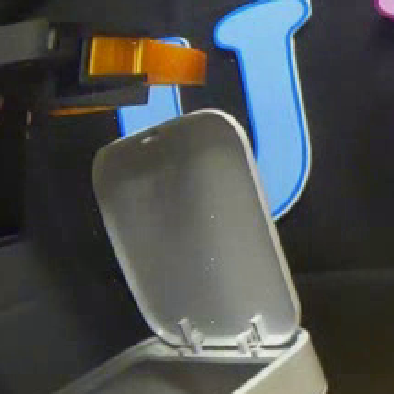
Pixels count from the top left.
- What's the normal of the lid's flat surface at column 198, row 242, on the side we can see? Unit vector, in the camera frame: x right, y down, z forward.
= [-0.66, 0.27, -0.70]
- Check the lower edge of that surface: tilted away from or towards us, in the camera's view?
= Away from us
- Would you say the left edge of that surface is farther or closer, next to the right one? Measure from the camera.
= Farther
